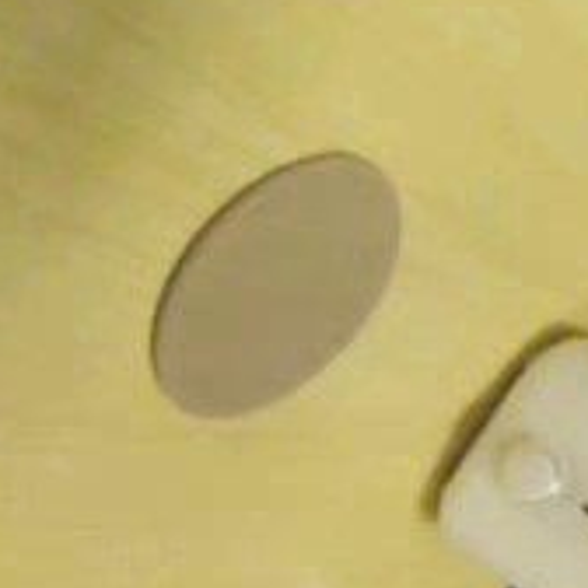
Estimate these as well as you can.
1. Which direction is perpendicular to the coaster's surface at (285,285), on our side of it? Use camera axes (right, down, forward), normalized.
(0.63, 0.55, -0.55)
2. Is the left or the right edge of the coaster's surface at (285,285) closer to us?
the left edge
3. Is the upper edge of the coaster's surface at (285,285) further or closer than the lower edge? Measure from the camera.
closer
